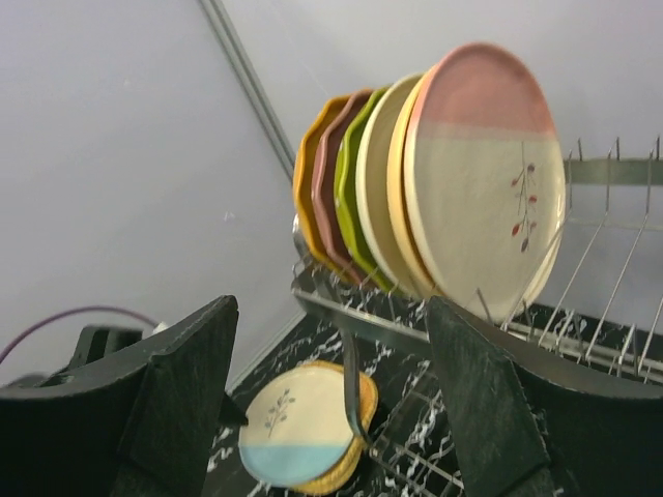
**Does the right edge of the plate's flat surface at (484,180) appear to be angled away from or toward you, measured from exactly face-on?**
away from me

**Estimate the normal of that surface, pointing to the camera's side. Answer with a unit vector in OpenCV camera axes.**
x=0.60, y=-0.01, z=-0.80

